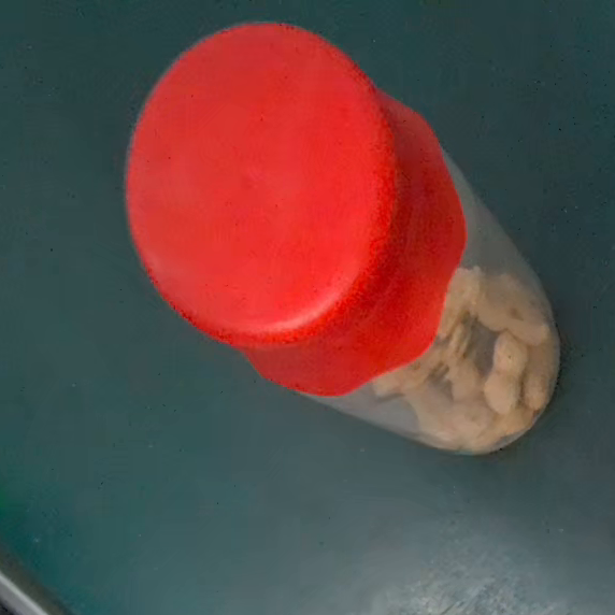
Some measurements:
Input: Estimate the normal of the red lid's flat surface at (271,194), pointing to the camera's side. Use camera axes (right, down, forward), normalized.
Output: (-0.45, -0.31, -0.84)
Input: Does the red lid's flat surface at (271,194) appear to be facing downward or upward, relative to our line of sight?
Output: up
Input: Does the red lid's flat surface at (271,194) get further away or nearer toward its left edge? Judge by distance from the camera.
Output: further away
